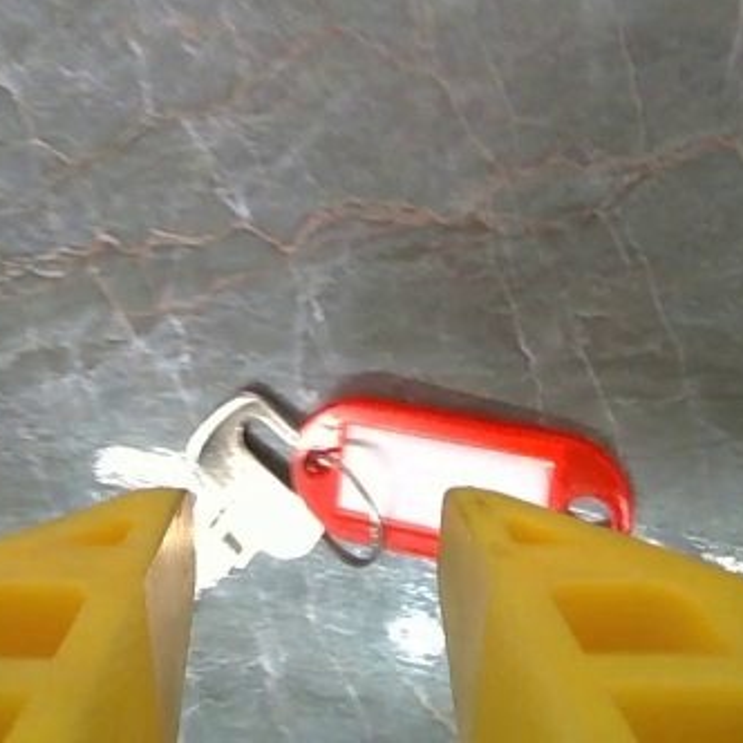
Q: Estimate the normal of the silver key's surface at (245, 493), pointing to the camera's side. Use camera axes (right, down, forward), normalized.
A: x=-0.28, y=0.28, z=-0.92
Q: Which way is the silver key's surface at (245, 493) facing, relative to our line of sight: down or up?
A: Down.
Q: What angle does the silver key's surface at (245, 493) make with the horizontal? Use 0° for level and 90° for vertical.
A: 0 degrees.
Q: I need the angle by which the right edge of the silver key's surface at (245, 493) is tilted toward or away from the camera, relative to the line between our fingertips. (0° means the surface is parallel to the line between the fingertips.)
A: Toward the camera by 20 degrees.
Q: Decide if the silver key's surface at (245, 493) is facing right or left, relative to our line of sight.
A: Left.
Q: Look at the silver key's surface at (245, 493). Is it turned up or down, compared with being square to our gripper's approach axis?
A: Up.
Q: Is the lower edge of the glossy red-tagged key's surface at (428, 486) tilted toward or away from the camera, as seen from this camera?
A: Away from the camera.
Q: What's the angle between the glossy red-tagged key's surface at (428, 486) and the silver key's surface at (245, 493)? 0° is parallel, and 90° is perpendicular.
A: 4 degrees.
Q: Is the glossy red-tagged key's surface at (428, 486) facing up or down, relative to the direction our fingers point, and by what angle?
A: Up by 25 degrees.
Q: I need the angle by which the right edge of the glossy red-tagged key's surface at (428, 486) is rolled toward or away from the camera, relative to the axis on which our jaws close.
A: Toward the camera by 20 degrees.
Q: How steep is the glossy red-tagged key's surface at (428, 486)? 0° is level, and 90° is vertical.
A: 4 degrees.
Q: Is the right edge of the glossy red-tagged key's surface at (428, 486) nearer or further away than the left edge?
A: Nearer.
